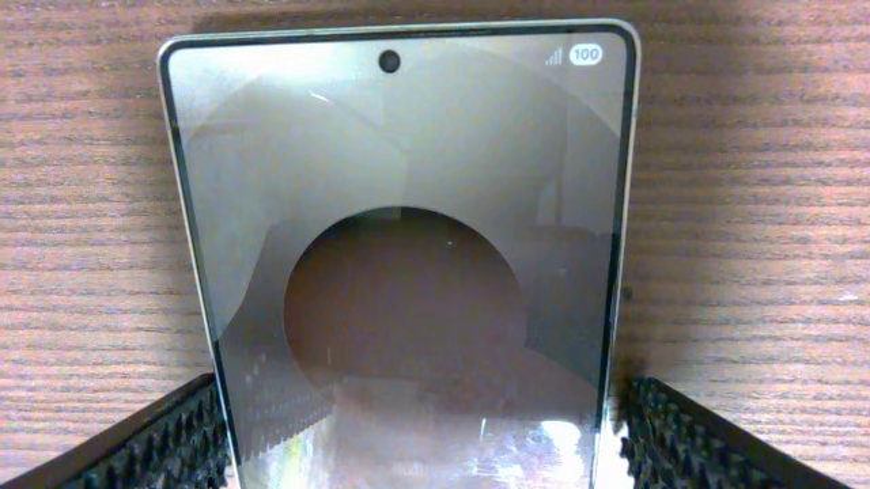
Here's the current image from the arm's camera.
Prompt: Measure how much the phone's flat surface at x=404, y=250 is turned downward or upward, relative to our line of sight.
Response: Downward by 19°.

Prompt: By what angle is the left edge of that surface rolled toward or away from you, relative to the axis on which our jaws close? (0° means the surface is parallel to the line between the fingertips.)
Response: Away from me by 2°.

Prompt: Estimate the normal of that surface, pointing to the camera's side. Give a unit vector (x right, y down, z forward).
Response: [-0.04, 0.31, -0.95]

